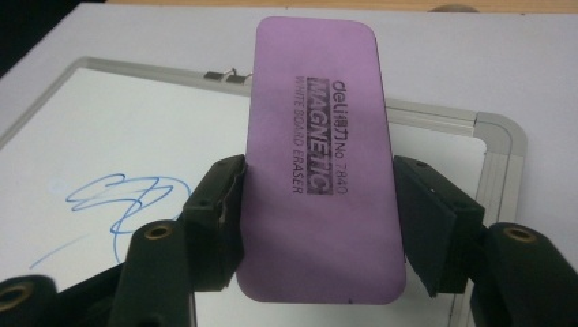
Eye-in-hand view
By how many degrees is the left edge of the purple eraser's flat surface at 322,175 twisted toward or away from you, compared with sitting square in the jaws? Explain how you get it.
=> Normal (right, down, forward): x=0.00, y=-0.33, z=-0.94
Line between the fingertips: x=1.00, y=0.01, z=0.01
Result: 0°
